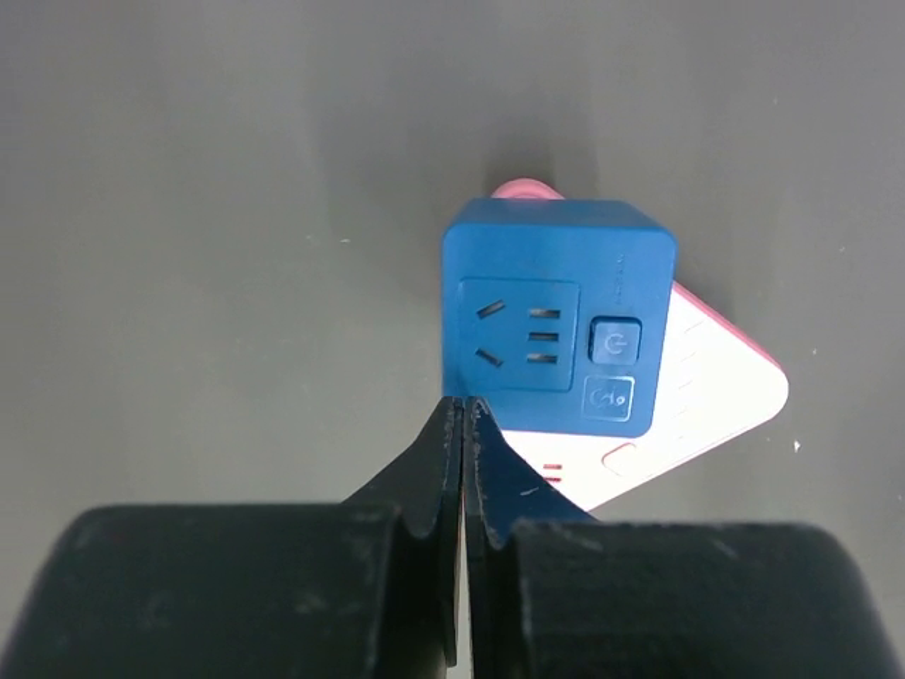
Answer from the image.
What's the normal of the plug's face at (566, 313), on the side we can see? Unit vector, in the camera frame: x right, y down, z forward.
x=-0.09, y=0.31, z=-0.95
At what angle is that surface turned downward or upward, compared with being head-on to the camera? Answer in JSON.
{"direction": "down", "degrees": 16}
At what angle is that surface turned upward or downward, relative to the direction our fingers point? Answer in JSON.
{"direction": "up", "degrees": 32}
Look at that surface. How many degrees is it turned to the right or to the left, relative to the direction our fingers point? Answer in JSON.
{"direction": "left", "degrees": 4}
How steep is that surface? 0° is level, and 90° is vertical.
11°
